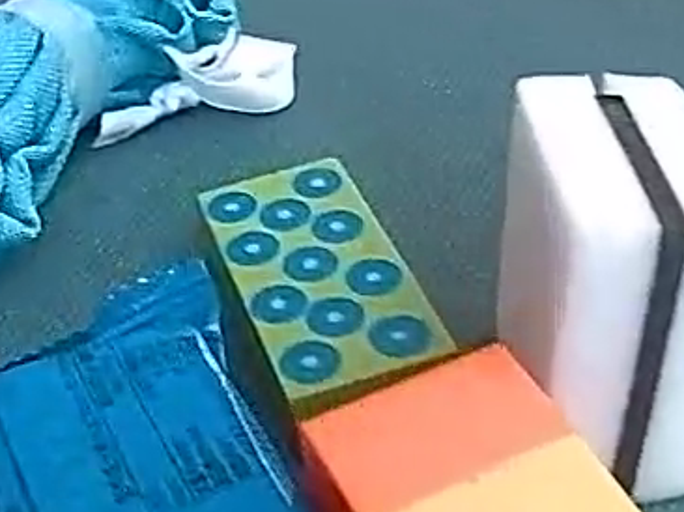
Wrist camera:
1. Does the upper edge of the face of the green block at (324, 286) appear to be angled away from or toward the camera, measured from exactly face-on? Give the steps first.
Normal (right, down, forward): x=-0.09, y=-0.77, z=-0.63
Result: away
